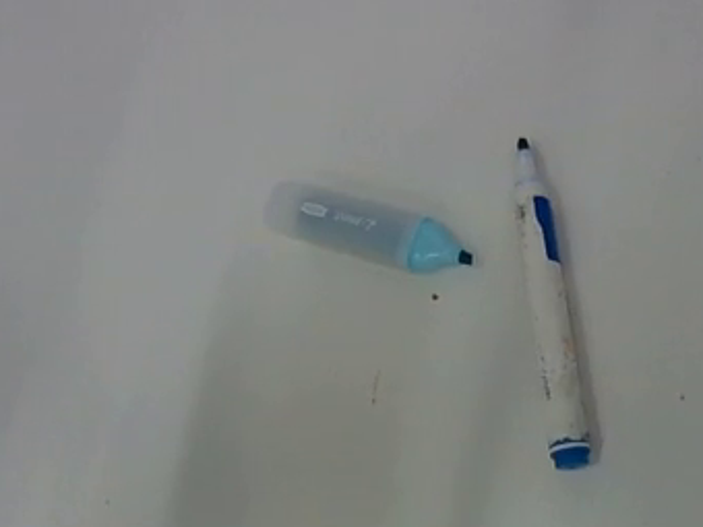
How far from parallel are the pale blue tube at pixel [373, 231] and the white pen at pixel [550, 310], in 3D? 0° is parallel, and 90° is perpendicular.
59 deg.

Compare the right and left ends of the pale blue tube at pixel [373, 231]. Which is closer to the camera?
Right.

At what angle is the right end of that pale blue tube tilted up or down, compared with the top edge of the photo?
15 deg down.

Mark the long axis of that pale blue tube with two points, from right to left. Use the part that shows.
[473, 258] and [266, 203]

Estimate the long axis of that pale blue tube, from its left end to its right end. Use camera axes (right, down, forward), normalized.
(0.77, 0.20, -0.61)

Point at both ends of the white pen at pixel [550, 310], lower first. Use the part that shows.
[575, 468] and [522, 139]

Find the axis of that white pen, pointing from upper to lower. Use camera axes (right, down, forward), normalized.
(0.07, 0.88, -0.47)

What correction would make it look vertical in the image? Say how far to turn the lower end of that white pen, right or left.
Turn it 9 deg left.

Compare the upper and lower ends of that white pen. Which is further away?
Upper.

